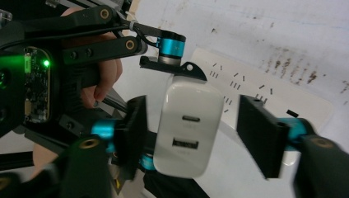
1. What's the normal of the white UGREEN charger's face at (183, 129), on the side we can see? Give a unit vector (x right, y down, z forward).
x=-0.06, y=0.35, z=-0.93
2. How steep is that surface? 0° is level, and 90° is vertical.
47 degrees
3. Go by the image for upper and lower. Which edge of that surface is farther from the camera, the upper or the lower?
lower
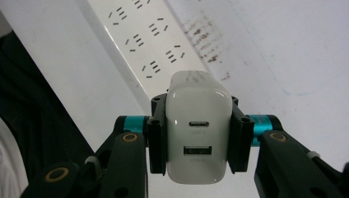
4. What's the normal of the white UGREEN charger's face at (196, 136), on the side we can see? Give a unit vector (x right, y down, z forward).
x=-0.01, y=0.25, z=-0.97
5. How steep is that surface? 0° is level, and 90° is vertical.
9 degrees
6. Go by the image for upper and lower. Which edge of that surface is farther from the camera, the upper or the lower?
lower
